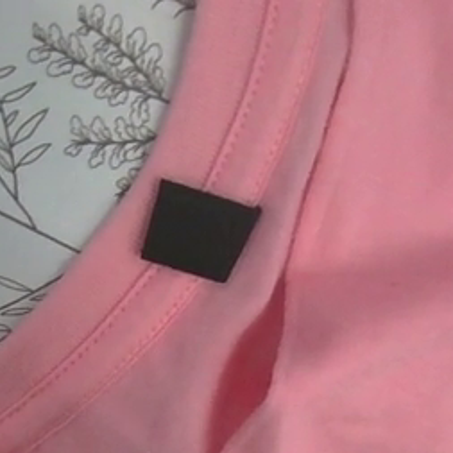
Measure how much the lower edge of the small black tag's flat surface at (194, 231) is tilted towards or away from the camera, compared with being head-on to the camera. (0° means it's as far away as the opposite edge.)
away by 6 degrees
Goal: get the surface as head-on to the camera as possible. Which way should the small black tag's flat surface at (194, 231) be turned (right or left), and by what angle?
turn it left by 9 degrees
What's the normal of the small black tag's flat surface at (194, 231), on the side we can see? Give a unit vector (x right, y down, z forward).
x=0.20, y=0.10, z=-0.97
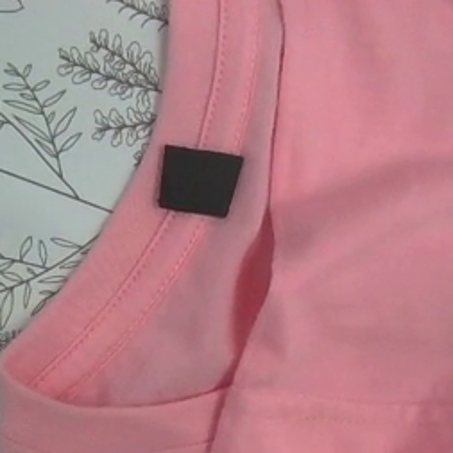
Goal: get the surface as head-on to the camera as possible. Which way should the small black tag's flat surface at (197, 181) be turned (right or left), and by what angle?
turn it left by 9 degrees
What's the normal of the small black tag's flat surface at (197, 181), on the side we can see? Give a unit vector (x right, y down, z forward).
x=0.20, y=-0.03, z=-0.98
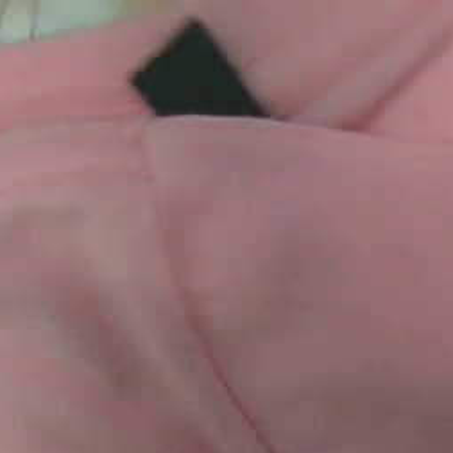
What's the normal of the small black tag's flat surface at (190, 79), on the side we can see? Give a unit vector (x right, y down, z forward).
x=-0.29, y=0.13, z=-0.95
